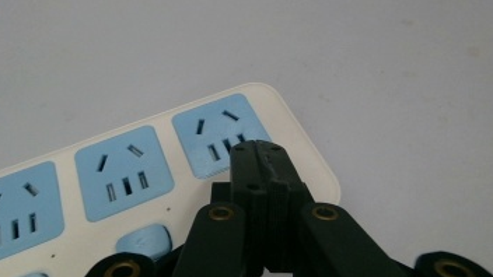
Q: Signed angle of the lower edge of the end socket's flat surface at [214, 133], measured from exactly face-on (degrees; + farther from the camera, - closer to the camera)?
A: -36
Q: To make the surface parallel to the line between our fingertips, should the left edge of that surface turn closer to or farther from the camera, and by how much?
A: 0°.
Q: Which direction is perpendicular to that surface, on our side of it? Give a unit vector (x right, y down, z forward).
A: x=0.03, y=-0.57, z=-0.82
